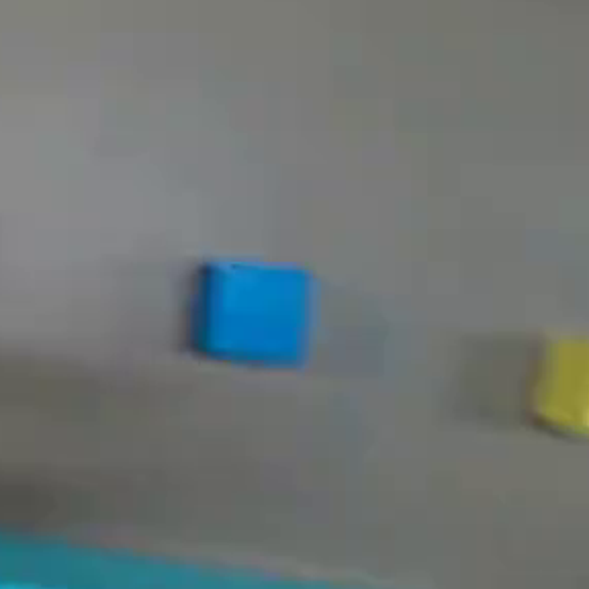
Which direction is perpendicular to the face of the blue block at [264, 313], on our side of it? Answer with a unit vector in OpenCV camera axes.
(0.30, -0.05, -0.95)
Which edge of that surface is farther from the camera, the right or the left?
the right edge
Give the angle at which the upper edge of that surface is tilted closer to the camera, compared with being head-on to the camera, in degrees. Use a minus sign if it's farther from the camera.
-2
